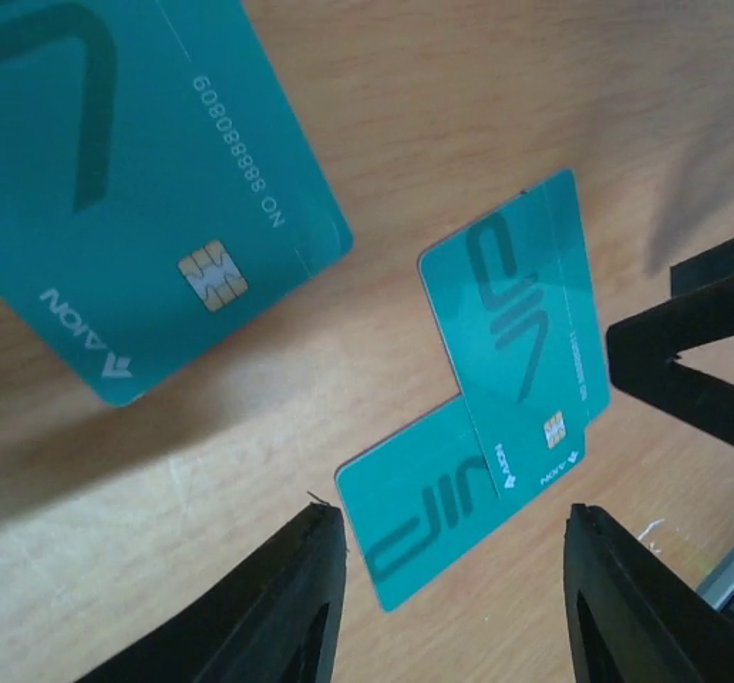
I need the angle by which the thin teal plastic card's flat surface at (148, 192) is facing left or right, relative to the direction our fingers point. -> 39° right
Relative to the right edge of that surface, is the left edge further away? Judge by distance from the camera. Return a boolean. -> false
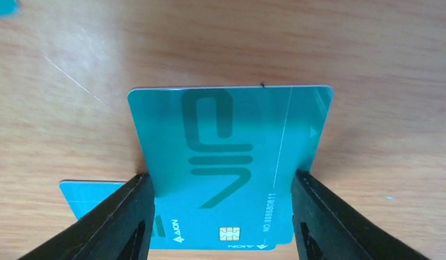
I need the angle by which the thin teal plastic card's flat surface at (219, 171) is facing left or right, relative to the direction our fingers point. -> 1° right
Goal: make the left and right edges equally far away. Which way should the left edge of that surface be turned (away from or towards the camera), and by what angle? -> turn it 1° away from the camera
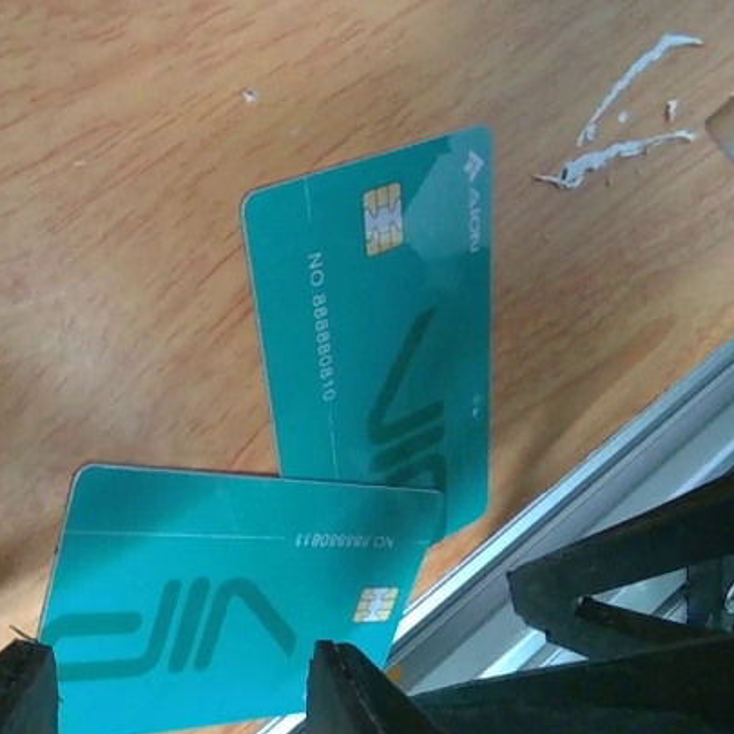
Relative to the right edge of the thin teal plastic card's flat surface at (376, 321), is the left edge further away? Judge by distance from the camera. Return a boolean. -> false
